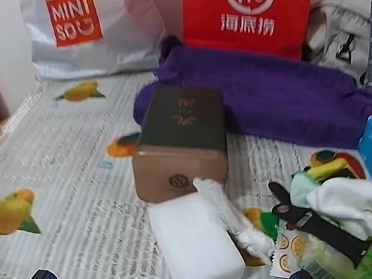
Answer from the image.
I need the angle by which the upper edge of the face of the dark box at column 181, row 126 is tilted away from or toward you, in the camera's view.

away from me by 54 deg

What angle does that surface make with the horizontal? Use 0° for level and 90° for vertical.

1 deg

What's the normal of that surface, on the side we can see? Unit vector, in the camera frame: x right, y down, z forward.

(0.02, -0.77, -0.63)

